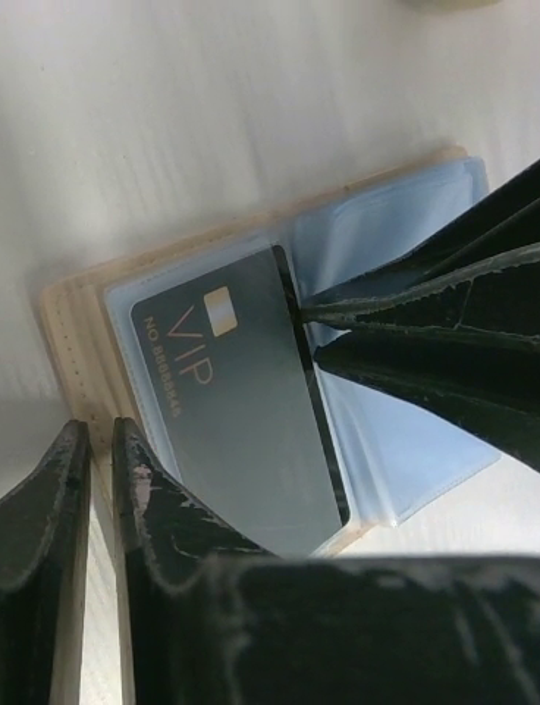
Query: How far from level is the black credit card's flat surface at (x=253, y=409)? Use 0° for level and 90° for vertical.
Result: 3 deg.
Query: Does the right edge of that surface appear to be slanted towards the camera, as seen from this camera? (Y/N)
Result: N
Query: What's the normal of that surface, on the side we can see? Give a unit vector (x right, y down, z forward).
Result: [0.70, 0.03, -0.72]
